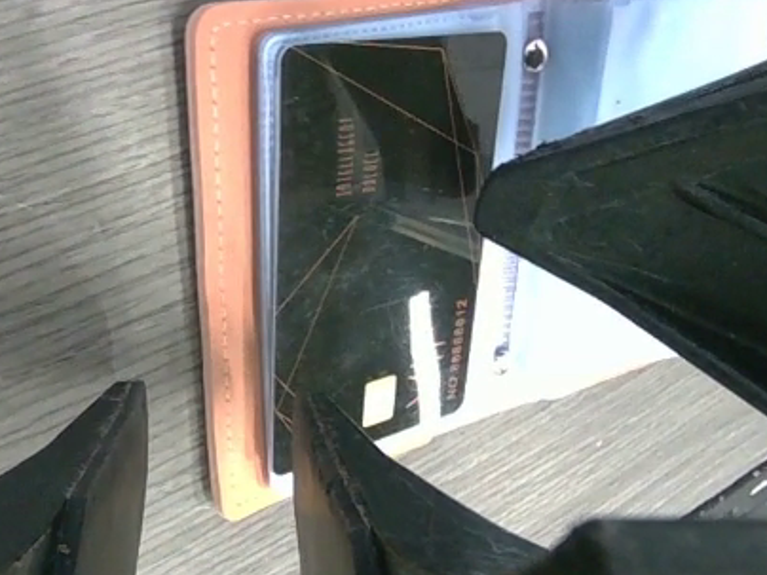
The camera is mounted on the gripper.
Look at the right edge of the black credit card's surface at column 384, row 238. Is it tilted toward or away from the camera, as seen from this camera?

away

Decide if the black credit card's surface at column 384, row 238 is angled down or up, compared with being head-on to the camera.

down

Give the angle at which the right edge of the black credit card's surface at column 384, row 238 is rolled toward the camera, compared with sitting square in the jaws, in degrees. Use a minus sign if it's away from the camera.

-27

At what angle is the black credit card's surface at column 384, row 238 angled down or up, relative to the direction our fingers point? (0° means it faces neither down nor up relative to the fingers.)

up by 28 degrees

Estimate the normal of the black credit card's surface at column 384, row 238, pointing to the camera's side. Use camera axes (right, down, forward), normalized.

[0.60, 0.32, -0.73]

